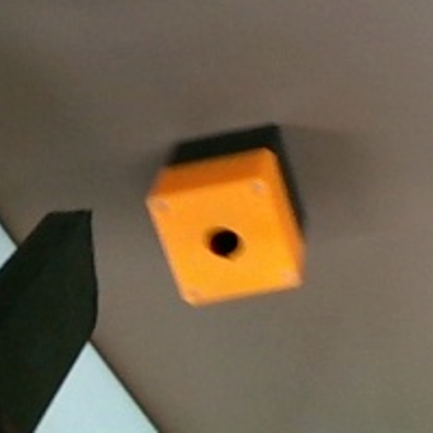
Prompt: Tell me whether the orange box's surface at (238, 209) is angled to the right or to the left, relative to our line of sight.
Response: Left.

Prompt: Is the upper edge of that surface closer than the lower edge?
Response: Yes.

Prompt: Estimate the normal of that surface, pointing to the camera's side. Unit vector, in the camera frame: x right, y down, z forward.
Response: [-0.18, 0.59, -0.79]

